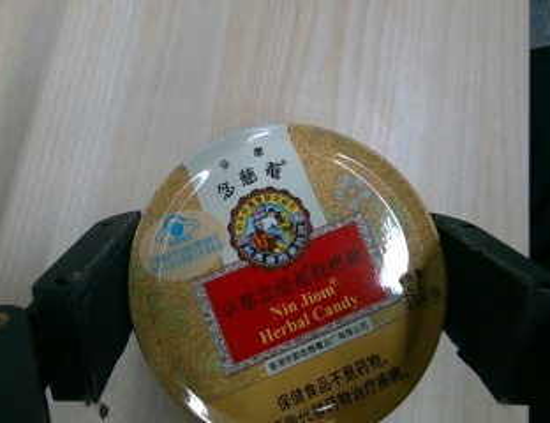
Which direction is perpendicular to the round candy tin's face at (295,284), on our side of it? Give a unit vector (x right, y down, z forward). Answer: (0.11, -0.15, -0.98)
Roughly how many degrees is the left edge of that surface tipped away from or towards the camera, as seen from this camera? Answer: 9 deg towards.
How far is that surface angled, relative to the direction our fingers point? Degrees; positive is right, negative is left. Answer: 2
